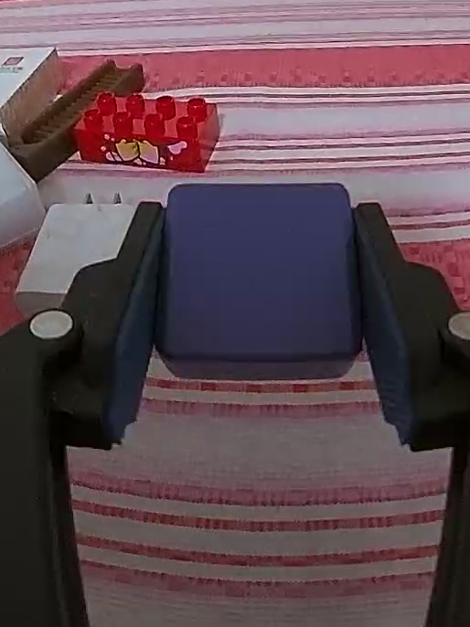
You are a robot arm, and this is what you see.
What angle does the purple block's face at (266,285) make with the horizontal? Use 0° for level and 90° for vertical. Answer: 21 degrees
